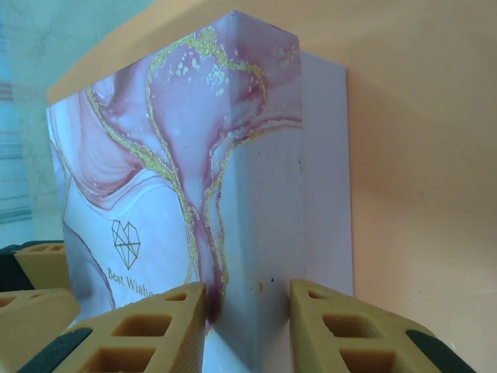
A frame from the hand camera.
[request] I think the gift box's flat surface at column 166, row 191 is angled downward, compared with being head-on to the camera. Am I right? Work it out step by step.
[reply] Normal (right, down, forward): [-0.66, 0.15, -0.73]
Result: Yes
